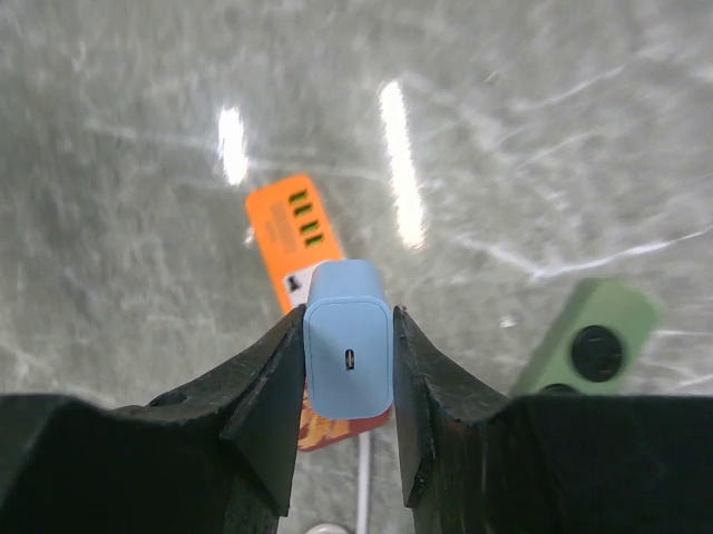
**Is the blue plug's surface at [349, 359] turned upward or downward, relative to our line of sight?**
Downward

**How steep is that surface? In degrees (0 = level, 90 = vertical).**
17 degrees

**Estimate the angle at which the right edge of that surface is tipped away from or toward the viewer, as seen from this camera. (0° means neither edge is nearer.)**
3 degrees away from the viewer

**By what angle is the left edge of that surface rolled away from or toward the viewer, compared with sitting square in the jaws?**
5 degrees toward the viewer

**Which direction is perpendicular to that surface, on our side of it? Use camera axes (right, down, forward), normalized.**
x=0.06, y=0.23, z=-0.97

